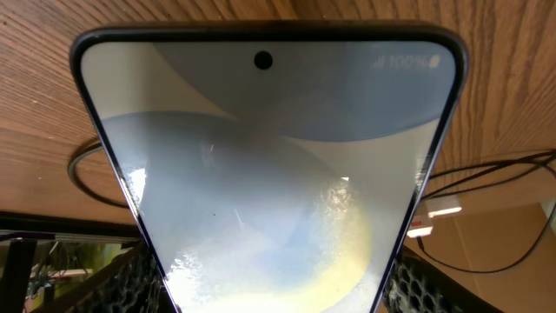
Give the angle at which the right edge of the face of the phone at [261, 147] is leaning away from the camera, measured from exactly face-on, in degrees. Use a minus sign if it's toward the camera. -5
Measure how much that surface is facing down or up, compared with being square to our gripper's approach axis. down by 6 degrees
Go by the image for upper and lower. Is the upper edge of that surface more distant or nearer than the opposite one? nearer
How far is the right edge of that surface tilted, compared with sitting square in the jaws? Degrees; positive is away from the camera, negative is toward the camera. -1
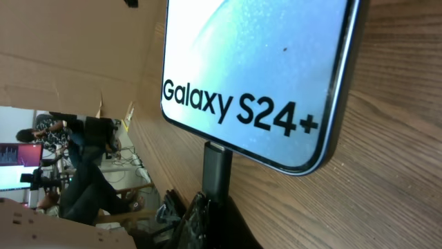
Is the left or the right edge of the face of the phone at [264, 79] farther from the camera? the left edge
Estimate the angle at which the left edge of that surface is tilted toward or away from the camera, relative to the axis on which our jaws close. away from the camera by 39 degrees
